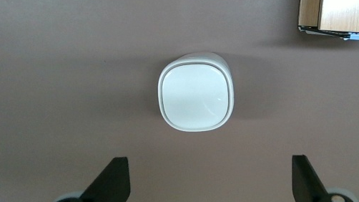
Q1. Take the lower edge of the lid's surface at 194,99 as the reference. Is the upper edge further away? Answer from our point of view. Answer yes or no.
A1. No

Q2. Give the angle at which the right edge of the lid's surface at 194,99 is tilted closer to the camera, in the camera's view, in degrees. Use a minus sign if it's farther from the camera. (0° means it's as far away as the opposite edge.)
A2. 7

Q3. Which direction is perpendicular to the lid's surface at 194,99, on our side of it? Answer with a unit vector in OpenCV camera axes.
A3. (-0.17, 0.28, -0.95)

